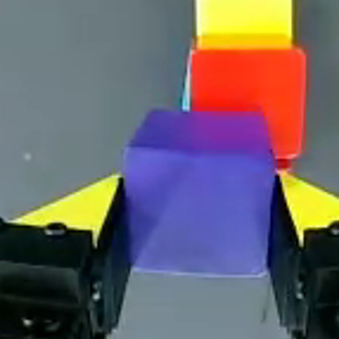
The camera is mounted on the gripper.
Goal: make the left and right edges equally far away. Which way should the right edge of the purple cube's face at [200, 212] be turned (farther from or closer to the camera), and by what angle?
Turn it 5 degrees farther from the camera.
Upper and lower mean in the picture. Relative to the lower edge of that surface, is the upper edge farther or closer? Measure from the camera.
Closer.
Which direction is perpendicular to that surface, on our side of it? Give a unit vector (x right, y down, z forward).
[-0.13, 0.43, -0.89]
